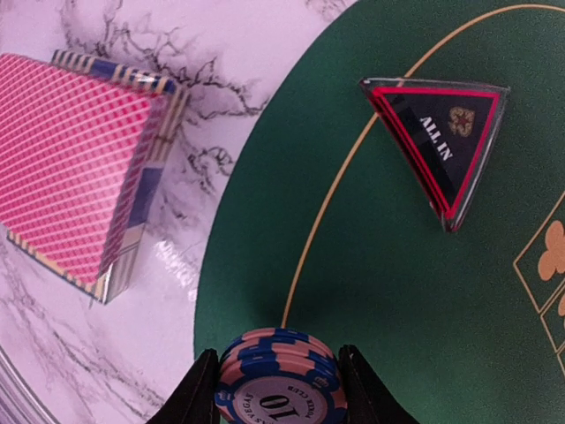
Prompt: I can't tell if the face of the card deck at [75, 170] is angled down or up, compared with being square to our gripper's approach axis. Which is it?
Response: Up.

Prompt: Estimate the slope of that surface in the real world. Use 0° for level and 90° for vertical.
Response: 2°.

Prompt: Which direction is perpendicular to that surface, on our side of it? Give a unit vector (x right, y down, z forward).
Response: [0.00, 0.11, -0.99]

